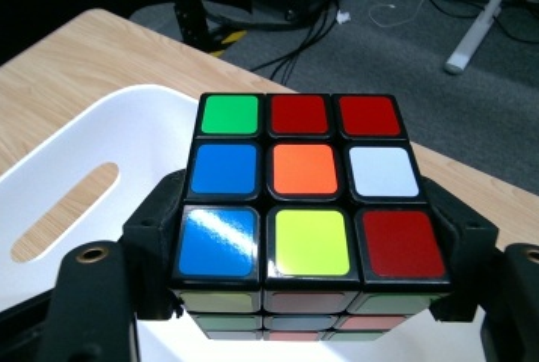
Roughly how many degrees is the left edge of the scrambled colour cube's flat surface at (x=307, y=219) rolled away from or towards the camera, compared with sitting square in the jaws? away by 1°
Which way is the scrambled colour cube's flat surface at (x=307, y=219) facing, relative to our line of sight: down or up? up
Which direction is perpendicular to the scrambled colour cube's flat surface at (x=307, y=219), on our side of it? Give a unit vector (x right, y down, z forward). [0.00, -0.54, -0.84]
